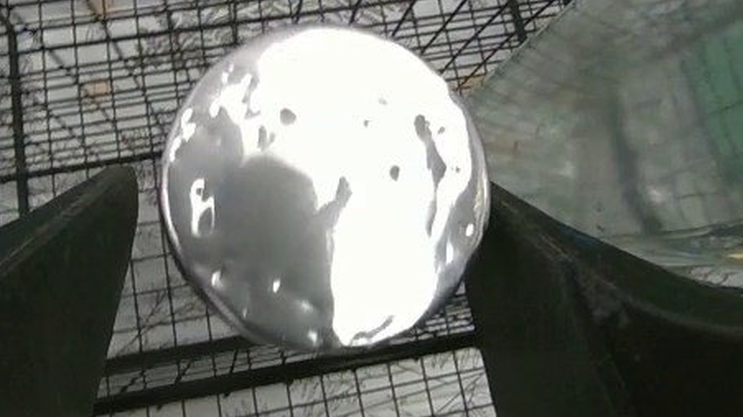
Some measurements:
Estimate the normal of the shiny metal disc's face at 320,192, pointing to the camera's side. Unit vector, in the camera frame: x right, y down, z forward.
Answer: [0.18, -0.13, -0.97]
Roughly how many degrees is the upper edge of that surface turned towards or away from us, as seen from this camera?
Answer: away from us by 9°
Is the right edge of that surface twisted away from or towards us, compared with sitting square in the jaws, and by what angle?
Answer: away from us by 5°
